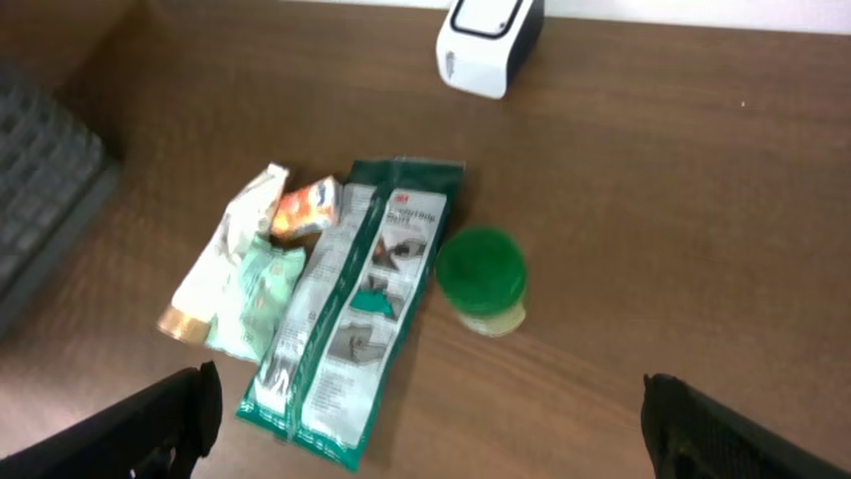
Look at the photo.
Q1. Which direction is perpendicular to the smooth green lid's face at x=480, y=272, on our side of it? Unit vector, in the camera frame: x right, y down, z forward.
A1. x=-0.27, y=-0.40, z=-0.88

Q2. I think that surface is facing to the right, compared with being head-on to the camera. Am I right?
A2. no

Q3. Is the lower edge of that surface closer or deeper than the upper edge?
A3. closer

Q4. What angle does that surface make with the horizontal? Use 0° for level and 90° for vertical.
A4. 3°

